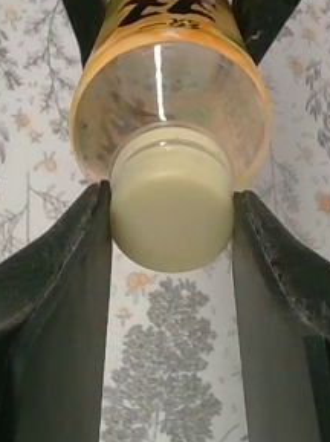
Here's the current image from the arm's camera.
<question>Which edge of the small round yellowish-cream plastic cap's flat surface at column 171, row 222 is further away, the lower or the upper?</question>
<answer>The lower edge</answer>
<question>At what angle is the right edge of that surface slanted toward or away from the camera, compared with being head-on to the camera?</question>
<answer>1 degree away from the camera</answer>
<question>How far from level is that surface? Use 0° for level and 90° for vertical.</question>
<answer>52 degrees</answer>
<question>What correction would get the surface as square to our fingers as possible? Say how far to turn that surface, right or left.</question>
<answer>Turn it 2 degrees left</answer>
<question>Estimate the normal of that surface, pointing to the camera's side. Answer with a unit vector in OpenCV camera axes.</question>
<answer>[0.00, 0.56, -0.83]</answer>
